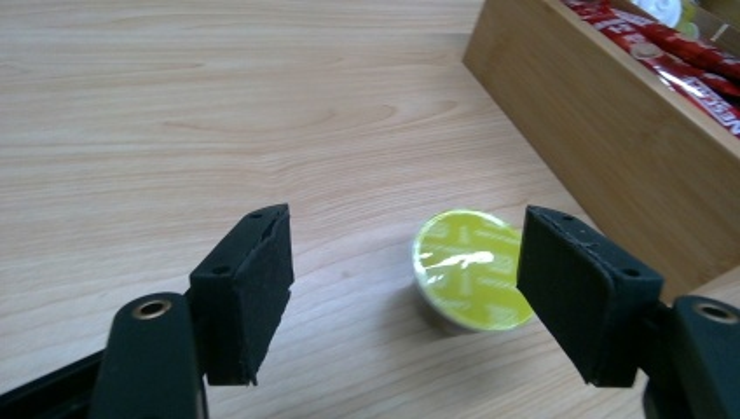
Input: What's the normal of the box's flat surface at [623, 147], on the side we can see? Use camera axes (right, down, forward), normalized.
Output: x=-0.93, y=0.15, z=-0.33
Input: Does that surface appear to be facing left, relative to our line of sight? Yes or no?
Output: yes
